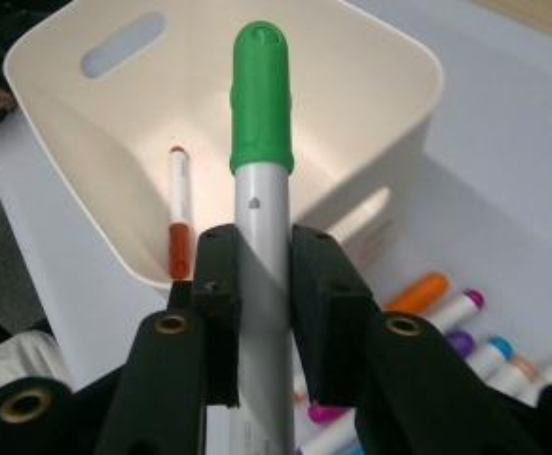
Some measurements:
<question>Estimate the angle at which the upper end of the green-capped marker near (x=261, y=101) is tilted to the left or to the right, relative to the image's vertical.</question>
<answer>right by 1 degree</answer>
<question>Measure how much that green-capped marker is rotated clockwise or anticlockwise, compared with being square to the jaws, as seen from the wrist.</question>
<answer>clockwise by 3 degrees</answer>
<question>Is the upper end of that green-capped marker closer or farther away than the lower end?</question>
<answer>farther away</answer>
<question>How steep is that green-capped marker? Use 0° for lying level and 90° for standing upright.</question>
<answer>12 degrees</answer>
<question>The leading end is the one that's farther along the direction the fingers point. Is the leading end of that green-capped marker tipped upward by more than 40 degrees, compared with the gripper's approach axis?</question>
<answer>yep</answer>
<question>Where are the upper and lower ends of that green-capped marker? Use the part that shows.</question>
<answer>(x=262, y=21) and (x=260, y=173)</answer>
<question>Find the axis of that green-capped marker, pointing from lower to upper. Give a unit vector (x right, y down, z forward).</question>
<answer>[0.01, -0.96, 0.28]</answer>
